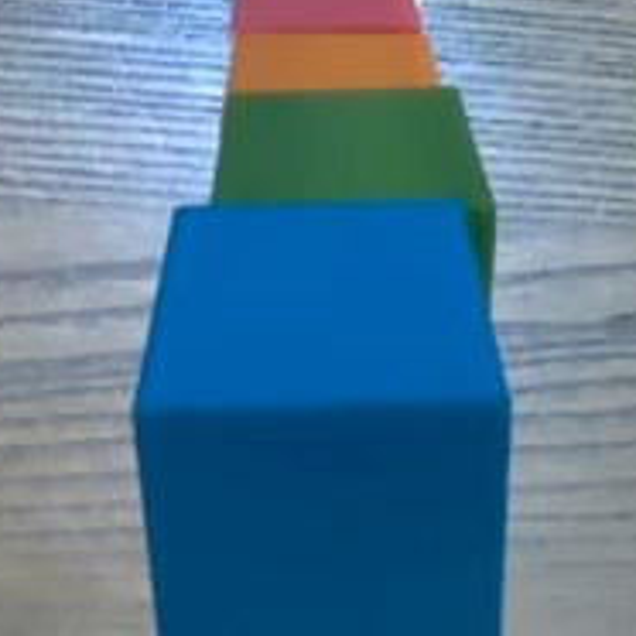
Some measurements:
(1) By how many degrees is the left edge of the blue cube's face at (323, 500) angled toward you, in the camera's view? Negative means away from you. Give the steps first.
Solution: Normal (right, down, forward): x=-0.02, y=0.51, z=-0.86
Result: -1
